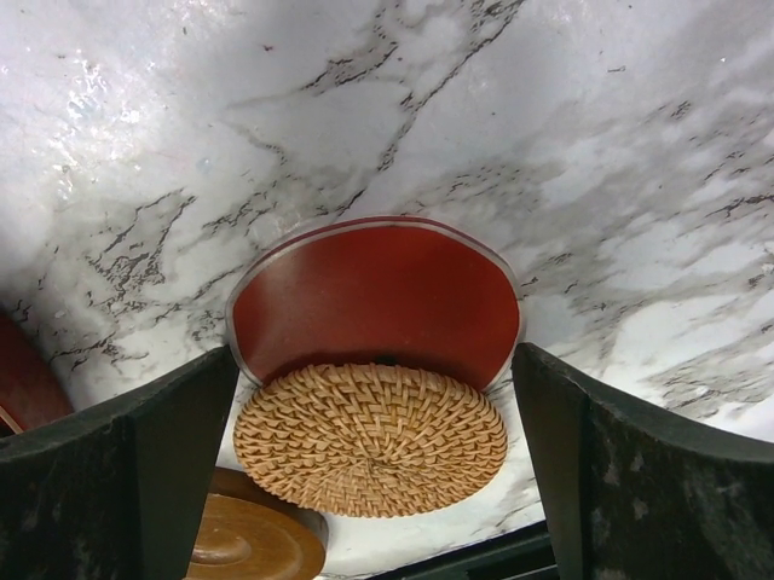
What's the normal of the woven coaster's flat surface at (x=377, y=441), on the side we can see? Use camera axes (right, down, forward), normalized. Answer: [0.02, 0.64, -0.77]
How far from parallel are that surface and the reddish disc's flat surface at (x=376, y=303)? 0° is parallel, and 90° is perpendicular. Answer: 5 deg.
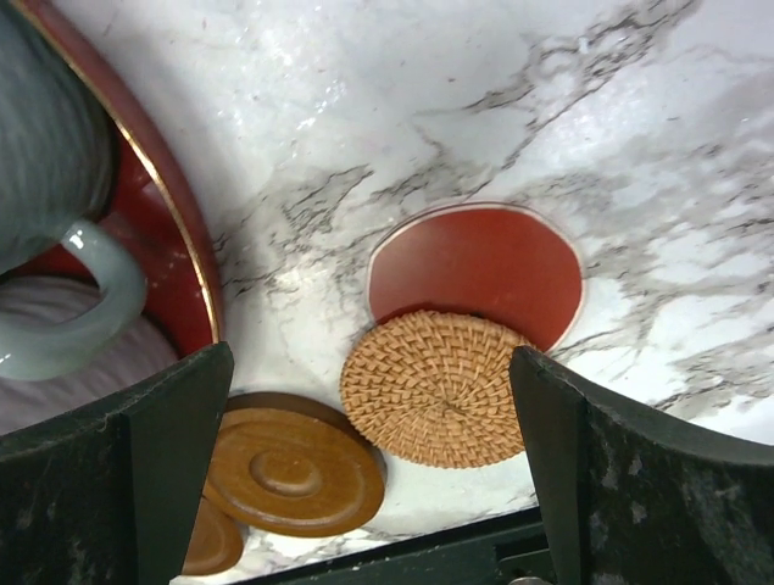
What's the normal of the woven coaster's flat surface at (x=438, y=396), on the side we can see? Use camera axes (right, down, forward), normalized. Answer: [-0.10, 0.53, -0.84]
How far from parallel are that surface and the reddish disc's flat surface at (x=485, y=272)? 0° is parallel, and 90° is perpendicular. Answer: 1 deg.
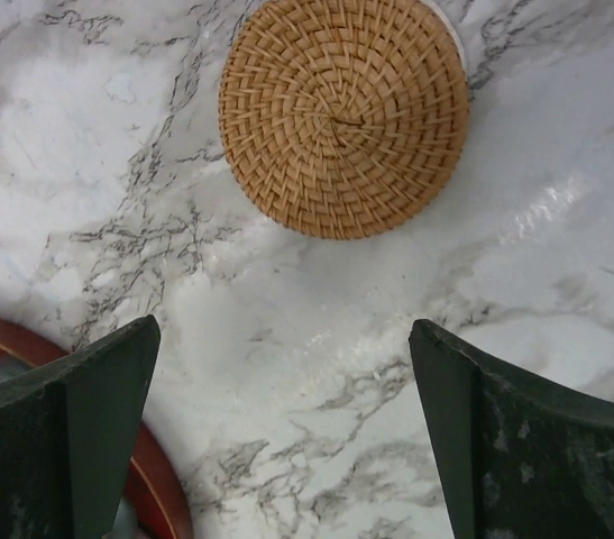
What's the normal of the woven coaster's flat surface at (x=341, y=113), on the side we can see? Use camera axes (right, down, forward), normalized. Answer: [-0.23, 0.33, -0.92]
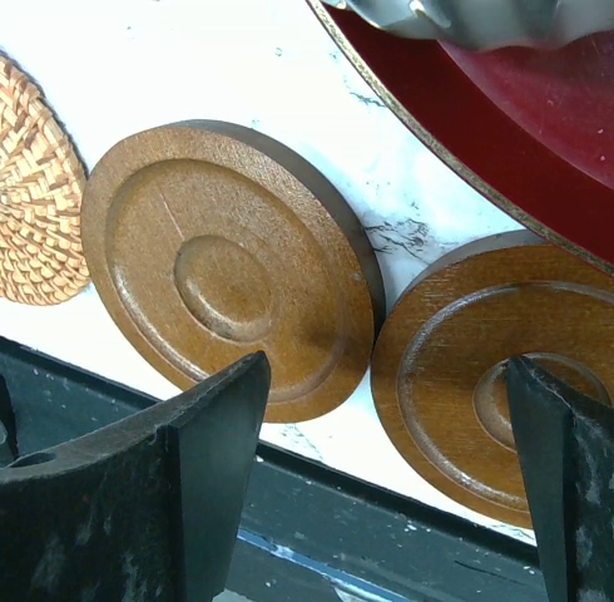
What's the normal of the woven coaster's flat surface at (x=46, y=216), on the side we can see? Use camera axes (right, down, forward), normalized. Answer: [-0.48, 0.46, -0.75]
